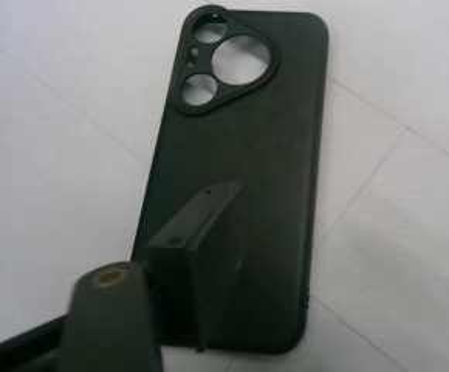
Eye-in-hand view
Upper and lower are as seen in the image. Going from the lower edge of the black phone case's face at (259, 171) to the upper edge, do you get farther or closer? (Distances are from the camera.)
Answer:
Farther.
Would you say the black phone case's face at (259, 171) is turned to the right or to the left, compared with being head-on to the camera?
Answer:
Left.
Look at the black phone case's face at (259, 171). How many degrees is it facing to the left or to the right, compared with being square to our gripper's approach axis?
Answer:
1° left.
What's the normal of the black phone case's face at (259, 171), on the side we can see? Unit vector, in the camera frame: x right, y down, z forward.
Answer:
[-0.29, -0.25, -0.92]
